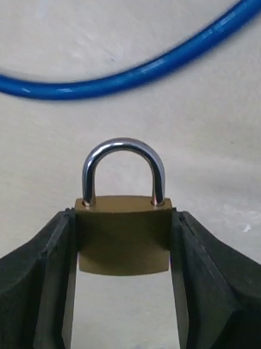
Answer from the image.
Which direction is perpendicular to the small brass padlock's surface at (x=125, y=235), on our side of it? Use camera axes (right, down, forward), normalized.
(0.00, 0.46, -0.89)
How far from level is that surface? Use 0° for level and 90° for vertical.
22°
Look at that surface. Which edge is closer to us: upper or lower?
the upper edge
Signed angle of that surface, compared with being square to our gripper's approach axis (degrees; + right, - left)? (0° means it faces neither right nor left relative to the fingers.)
0
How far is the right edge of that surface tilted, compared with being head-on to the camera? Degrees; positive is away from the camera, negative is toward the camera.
-1
